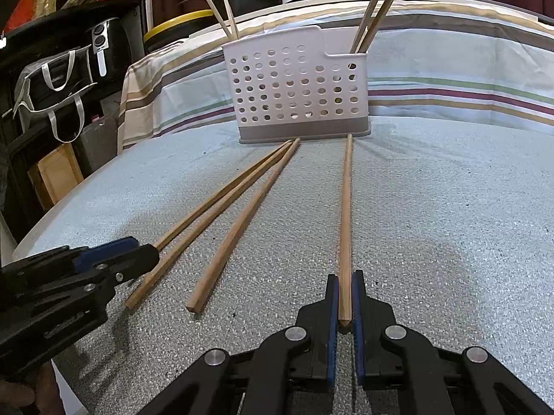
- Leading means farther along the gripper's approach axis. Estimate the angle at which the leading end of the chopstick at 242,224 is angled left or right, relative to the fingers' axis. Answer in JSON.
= {"direction": "right", "degrees": 7}
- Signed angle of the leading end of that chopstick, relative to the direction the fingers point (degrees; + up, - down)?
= 22
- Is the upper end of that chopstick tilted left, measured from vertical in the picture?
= no
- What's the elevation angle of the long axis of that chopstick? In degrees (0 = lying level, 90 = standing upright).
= 1°
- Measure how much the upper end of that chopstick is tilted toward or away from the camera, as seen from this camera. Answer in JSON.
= {"direction": "away", "degrees": 52}
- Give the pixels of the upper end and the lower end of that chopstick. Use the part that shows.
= 300,139 and 191,312
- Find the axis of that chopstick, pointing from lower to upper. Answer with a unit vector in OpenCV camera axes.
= (0.31, -0.56, 0.77)
